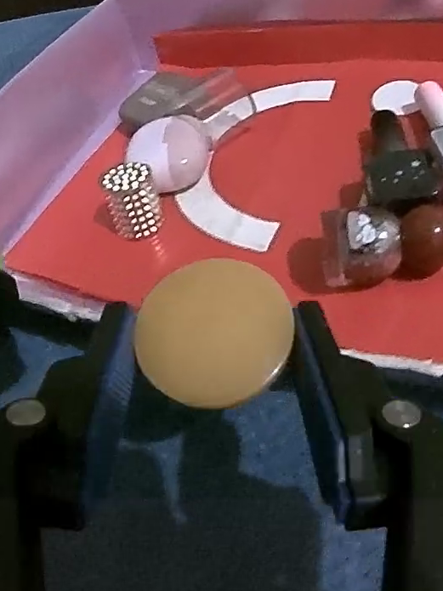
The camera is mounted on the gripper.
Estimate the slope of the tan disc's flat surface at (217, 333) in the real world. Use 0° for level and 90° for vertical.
11 deg.
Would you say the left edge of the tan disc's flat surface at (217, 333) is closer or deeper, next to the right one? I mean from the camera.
Deeper.
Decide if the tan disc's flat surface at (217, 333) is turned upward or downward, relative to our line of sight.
Up.
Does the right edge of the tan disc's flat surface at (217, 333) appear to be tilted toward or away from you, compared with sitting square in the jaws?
Toward.
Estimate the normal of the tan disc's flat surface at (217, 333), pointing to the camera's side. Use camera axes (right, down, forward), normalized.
x=-0.18, y=-0.42, z=-0.89
